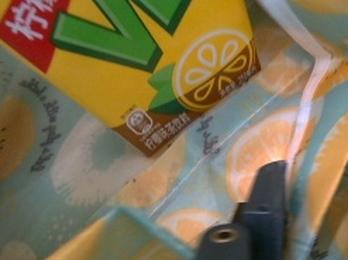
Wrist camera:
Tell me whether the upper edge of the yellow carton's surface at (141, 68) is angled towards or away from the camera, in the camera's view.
Towards the camera

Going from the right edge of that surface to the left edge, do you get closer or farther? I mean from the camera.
Closer

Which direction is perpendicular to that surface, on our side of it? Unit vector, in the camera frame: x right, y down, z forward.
(0.44, 0.58, -0.68)

